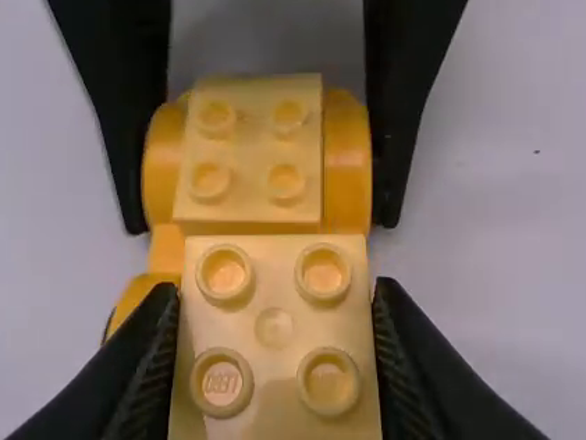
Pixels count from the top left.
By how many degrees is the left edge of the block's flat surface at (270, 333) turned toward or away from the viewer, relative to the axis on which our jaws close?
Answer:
Toward by 2°
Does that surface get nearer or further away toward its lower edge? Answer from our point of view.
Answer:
Nearer
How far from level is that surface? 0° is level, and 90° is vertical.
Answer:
5°
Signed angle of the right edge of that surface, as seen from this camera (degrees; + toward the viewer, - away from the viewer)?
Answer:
0
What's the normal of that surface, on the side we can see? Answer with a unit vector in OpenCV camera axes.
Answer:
x=0.04, y=-0.36, z=-0.93
